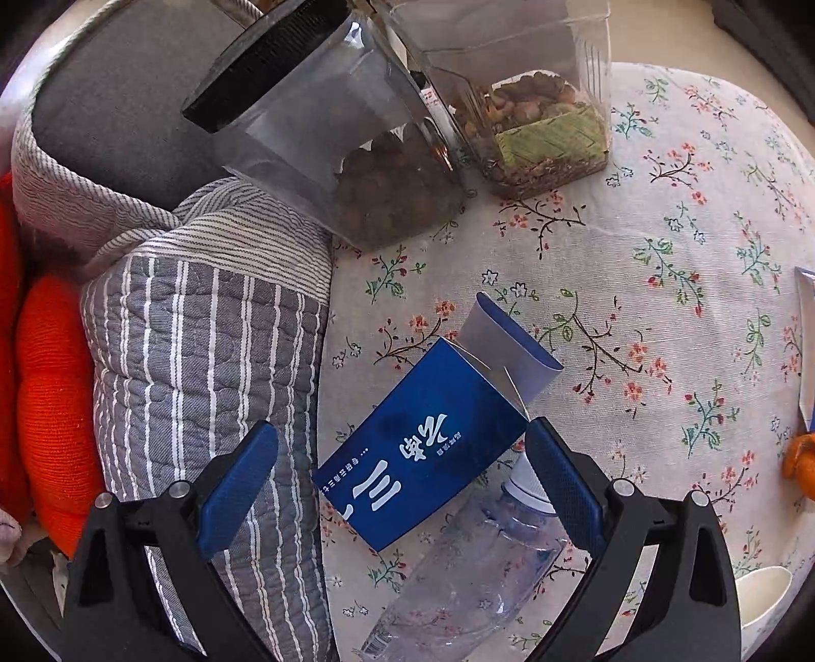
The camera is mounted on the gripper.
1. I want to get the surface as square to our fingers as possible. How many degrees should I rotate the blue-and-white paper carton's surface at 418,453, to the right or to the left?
turn it 26 degrees right
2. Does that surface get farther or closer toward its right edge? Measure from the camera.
closer
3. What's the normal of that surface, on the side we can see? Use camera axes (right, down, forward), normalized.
[-0.37, -0.16, -0.91]
